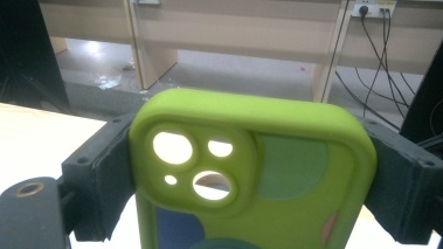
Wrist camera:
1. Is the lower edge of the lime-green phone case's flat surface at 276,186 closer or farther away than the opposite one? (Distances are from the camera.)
Farther away.
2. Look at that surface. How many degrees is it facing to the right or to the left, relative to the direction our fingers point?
To the left by 6°.
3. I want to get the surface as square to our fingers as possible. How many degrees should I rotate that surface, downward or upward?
Turn it upward by 2°.
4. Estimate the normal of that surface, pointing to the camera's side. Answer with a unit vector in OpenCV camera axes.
x=-0.08, y=0.39, z=-0.92
